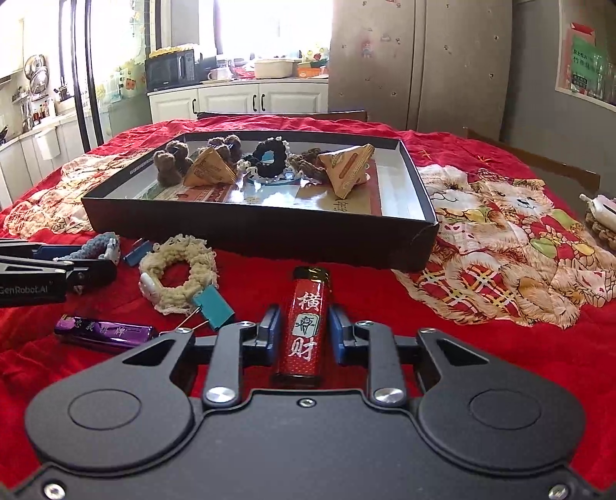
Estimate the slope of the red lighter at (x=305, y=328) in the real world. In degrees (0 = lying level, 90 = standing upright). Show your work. Ends: lower (x=296, y=389); upper (x=314, y=267)
Axis, upper to lower (right, down, forward): [-0.12, 0.67, -0.73]
Up: [0.00, -0.78, -0.62]
Result: 4°
